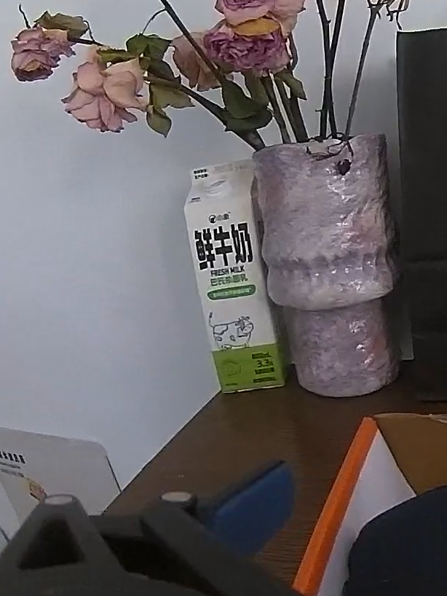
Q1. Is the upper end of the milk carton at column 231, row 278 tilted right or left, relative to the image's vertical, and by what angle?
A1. Left by 10 deg.

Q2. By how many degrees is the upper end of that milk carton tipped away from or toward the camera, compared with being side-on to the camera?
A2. Toward by 10 deg.

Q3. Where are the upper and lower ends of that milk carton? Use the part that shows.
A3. column 214, row 165 and column 254, row 391

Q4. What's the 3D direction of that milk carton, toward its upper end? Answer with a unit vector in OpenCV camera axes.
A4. (-0.20, -0.96, -0.19)

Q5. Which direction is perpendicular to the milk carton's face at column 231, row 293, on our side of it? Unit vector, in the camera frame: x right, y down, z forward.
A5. (-0.28, 0.25, -0.93)

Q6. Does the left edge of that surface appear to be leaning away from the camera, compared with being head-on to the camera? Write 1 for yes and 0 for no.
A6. 1

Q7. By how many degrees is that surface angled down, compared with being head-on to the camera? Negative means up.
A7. 15

